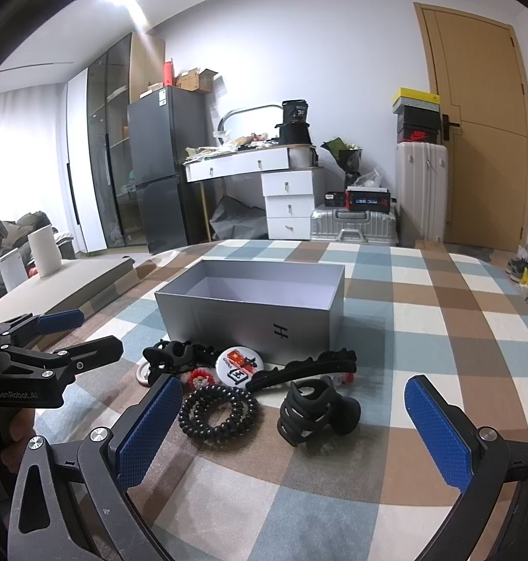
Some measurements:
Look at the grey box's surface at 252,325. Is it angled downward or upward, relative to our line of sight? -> Downward
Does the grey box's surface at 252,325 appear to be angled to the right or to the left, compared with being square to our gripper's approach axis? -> To the left
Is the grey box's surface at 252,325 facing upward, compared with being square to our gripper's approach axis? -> No
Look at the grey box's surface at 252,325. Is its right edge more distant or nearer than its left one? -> Nearer
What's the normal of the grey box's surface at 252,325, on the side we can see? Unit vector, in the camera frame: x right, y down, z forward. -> [-0.39, 0.38, -0.84]
